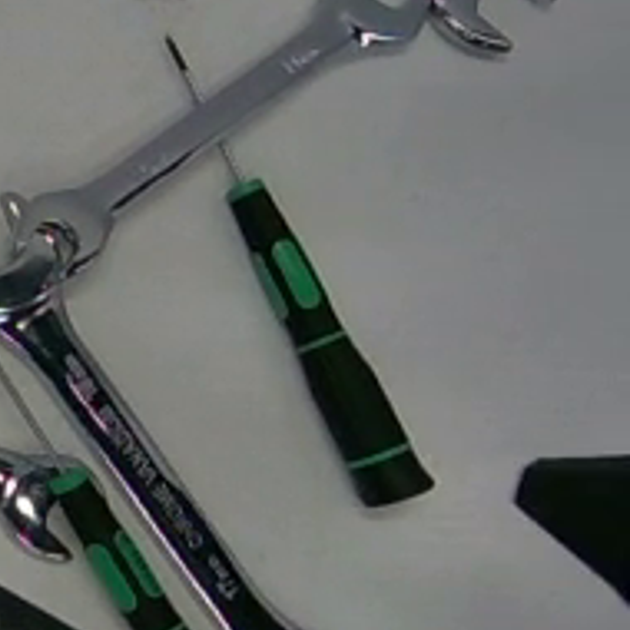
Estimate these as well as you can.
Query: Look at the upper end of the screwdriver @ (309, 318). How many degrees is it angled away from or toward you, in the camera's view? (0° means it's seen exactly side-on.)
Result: 2° away from me
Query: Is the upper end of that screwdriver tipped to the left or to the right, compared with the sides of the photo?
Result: To the left
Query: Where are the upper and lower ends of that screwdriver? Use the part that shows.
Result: (221, 143) and (401, 501)
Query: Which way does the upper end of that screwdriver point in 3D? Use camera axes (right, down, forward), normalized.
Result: [-0.42, -0.91, 0.03]
